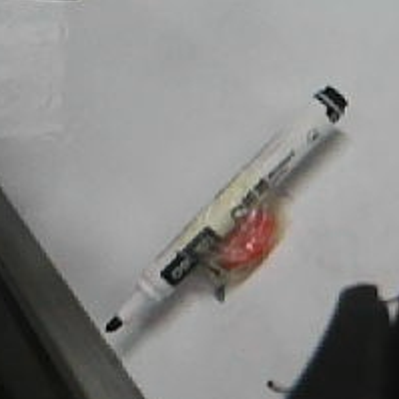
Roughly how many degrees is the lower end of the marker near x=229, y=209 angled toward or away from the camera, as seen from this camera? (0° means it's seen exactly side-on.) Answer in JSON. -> {"direction": "away", "degrees": 1}
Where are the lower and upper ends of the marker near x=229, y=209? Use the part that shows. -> x=107, y=331 and x=342, y=95
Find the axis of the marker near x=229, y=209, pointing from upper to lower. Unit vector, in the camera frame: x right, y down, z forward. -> (-0.70, 0.71, 0.02)
